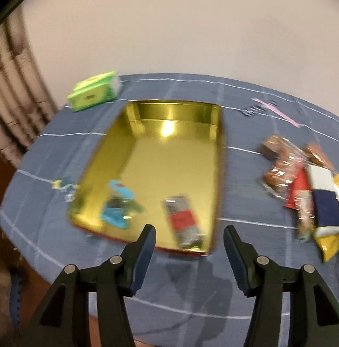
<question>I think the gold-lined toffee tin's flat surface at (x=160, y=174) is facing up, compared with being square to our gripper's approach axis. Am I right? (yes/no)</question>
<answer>yes</answer>
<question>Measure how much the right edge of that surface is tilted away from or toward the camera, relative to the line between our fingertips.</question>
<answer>1° toward</answer>
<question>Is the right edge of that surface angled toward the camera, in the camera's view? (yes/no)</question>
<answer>yes</answer>
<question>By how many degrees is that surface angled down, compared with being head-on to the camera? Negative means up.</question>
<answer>-33</answer>
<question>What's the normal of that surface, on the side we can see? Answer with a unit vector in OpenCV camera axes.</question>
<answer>(-0.10, -0.55, -0.83)</answer>
